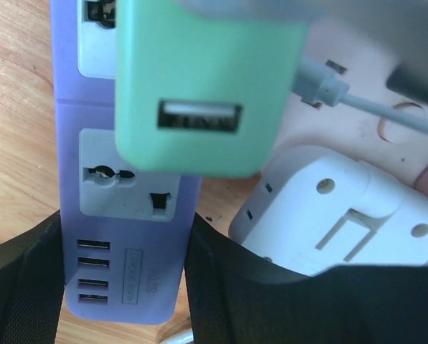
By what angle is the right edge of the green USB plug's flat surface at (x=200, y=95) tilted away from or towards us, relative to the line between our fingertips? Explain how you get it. Normal (right, down, forward): [0.13, 0.44, -0.89]
Line between the fingertips: [0.97, 0.00, 0.23]
Result: Towards by 4 deg
